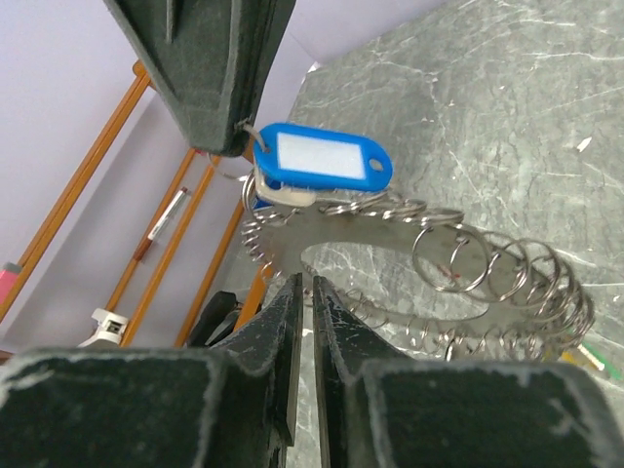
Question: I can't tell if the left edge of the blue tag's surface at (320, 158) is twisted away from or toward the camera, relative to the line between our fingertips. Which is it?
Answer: Toward the camera.

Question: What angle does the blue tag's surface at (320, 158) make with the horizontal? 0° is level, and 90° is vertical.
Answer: 58 deg.

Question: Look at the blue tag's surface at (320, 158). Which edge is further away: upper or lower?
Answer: The upper edge.

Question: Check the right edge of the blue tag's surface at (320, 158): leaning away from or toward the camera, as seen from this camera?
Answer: Away from the camera.

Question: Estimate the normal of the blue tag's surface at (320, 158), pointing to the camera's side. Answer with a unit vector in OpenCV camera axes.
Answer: [0.25, -0.38, -0.89]

